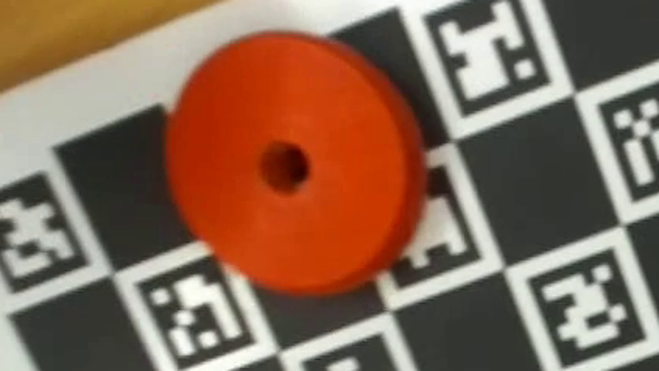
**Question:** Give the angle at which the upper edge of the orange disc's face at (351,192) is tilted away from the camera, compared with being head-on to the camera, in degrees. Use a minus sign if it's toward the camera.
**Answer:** 1

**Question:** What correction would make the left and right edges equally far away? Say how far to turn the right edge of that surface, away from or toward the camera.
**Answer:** turn it away from the camera by 22°

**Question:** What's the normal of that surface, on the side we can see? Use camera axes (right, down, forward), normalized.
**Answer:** x=-0.38, y=-0.02, z=-0.92

